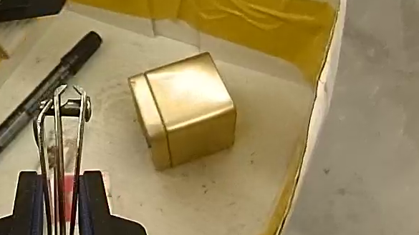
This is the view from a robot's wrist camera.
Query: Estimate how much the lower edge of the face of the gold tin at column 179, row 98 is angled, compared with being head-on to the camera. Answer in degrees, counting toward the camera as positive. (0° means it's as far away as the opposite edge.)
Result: 31
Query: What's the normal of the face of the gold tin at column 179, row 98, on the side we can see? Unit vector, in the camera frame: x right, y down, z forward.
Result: x=0.01, y=-0.48, z=-0.88
